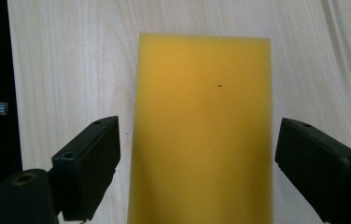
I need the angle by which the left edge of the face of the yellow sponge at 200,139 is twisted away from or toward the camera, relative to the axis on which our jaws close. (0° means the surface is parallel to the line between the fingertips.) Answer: 1 deg away from the camera
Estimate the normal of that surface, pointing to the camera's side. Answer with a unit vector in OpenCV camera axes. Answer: [-0.02, -0.11, -0.99]
